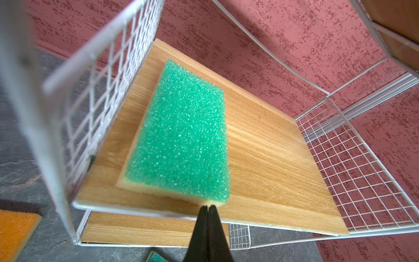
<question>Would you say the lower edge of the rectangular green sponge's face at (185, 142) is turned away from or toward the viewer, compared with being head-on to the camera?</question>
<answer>toward the viewer</answer>
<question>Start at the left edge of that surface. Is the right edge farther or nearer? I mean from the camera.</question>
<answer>farther</answer>
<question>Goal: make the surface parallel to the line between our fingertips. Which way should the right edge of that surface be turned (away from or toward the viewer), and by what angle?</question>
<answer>turn it toward the viewer by 31 deg</answer>
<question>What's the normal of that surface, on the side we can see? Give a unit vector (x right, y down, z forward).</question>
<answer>(0.52, -0.54, -0.66)</answer>
